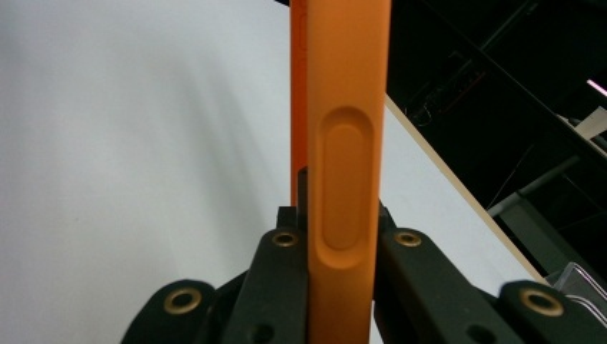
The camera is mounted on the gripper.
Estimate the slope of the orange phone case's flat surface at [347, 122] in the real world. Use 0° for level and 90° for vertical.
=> 71 degrees
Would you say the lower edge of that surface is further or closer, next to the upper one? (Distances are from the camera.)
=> further
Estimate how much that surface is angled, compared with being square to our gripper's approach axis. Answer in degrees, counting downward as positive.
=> 0
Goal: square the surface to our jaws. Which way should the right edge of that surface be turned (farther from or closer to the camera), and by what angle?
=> turn it farther from the camera by 4 degrees
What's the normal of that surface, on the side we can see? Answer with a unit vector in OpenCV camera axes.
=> [-0.07, 0.31, -0.95]
